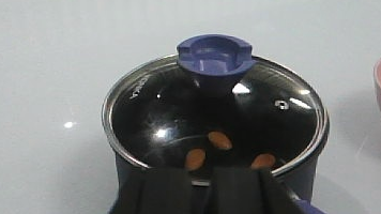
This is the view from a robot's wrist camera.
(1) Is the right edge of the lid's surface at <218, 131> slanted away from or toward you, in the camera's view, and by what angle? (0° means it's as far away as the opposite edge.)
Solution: Away from me by 2°
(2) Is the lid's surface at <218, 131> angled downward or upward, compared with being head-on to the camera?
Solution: Upward
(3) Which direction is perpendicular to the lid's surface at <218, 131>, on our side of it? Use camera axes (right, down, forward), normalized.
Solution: (-0.01, -0.73, -0.69)
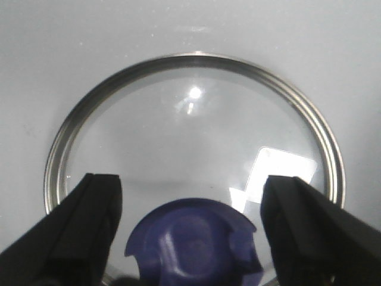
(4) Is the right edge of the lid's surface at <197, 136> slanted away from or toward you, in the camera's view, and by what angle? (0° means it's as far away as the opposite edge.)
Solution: Away from me by 1°
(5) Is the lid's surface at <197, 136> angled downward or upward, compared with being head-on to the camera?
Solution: Downward
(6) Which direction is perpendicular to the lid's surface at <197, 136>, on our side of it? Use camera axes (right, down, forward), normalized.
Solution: (0.00, 0.32, -0.95)
